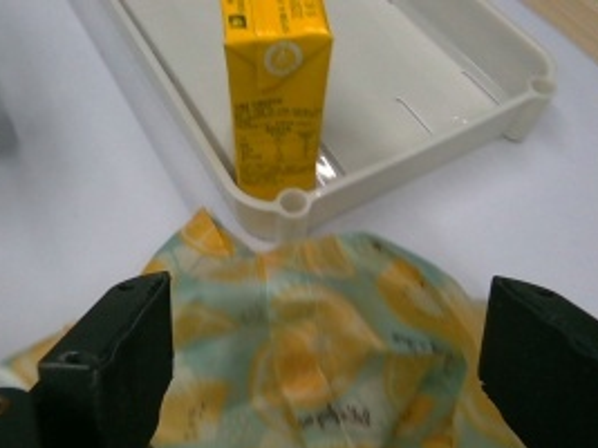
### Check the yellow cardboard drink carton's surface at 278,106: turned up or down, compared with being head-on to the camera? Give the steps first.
Normal (right, down, forward): (0.15, 0.81, -0.57)
Result: down

